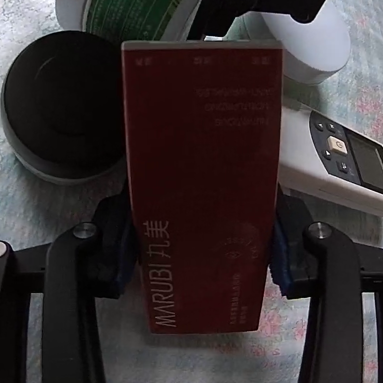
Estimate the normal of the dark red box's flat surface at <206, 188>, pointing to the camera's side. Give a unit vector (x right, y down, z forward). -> (0.00, 0.42, -0.91)
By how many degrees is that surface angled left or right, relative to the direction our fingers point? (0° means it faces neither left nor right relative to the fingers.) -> right by 1 deg
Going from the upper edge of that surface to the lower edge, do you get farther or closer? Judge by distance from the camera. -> farther
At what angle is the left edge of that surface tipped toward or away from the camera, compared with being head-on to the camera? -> toward by 3 deg
